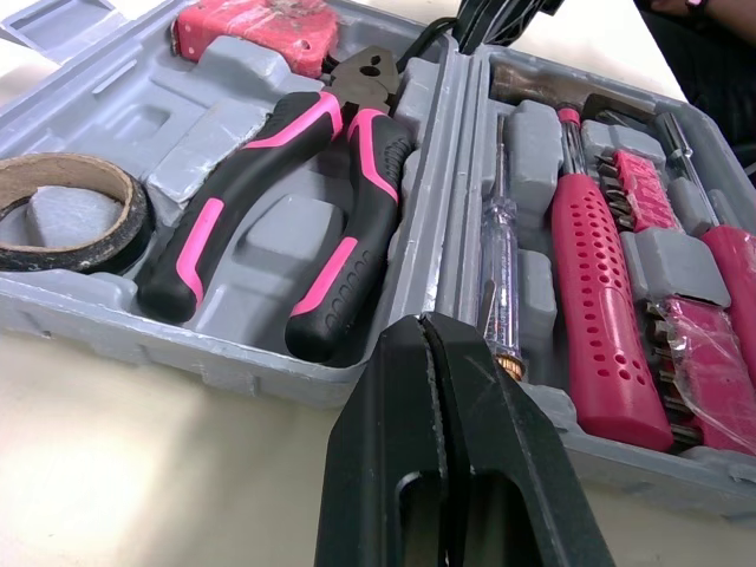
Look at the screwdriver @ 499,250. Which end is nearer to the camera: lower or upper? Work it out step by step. Ends: upper 500,116; lower 499,380
Axis, lower to upper (right, down, forward): x=0.18, y=-0.72, z=0.67
Result: lower
